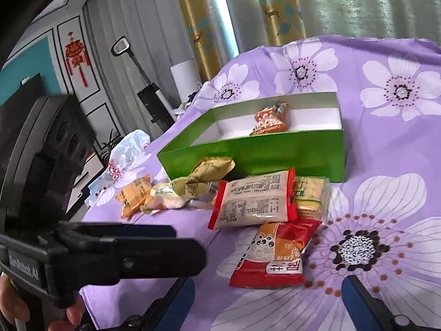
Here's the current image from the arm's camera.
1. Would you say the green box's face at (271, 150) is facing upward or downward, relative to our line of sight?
Downward.
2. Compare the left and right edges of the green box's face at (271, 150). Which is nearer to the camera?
The right edge.
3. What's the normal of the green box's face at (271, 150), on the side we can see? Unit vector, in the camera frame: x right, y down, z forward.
[-0.39, 0.55, -0.73]
